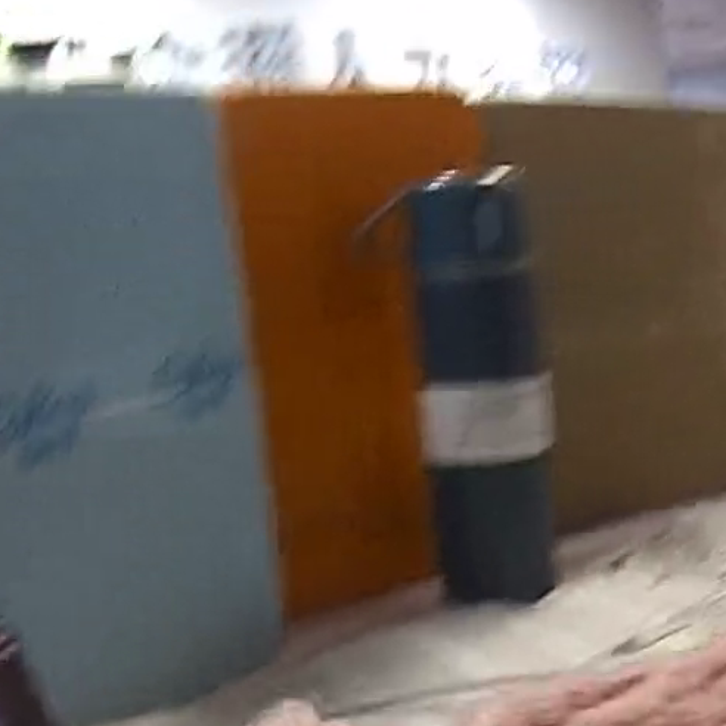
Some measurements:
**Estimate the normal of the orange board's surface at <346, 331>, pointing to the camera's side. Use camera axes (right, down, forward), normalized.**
[0.54, 0.00, -0.84]

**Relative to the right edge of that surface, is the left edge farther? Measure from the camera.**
No.

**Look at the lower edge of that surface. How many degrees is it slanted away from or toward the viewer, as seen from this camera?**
Toward the viewer by 2 degrees.

